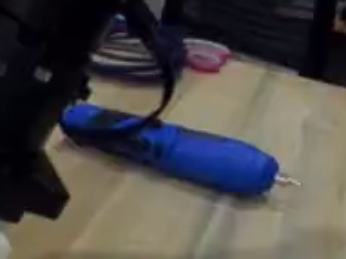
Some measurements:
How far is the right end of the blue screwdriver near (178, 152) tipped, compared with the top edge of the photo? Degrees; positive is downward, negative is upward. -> 17
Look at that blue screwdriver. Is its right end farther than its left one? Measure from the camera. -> No
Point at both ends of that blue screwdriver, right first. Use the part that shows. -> (296, 188) and (61, 117)
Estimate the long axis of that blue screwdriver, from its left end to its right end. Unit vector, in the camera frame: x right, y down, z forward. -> [0.93, 0.28, -0.23]
